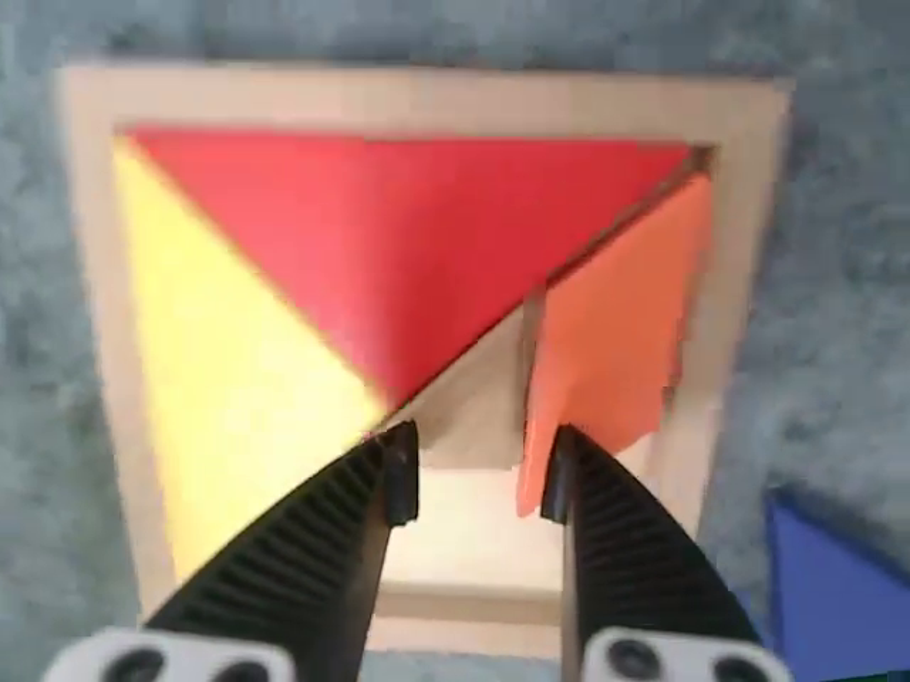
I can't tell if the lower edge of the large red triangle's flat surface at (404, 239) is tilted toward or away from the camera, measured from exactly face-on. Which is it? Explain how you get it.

Normal (right, down, forward): [-0.09, 0.35, -0.93]
Result: Away from the camera.

